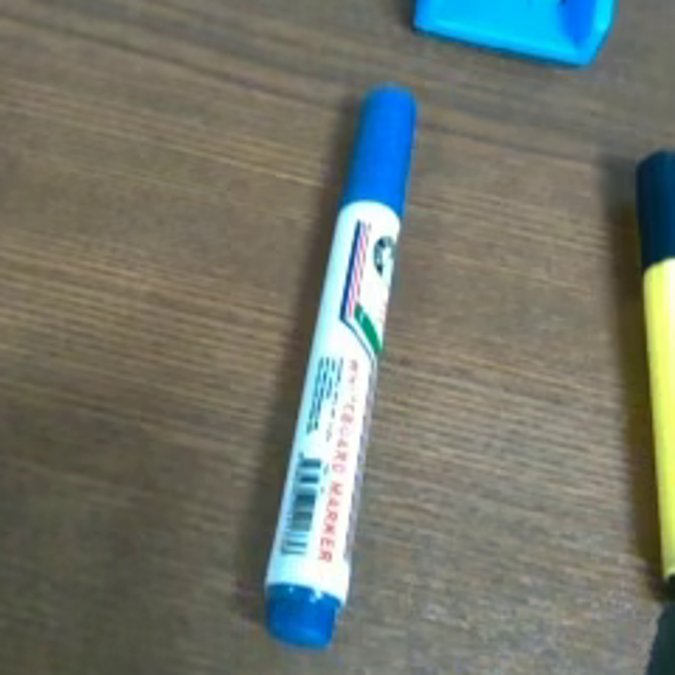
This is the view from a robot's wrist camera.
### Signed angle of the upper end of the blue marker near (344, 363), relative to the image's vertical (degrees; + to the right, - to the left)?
10

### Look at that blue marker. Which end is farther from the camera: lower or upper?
upper

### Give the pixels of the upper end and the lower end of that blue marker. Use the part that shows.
(393, 87) and (293, 644)

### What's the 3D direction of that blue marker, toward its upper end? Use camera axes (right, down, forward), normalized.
[0.16, -0.85, 0.50]

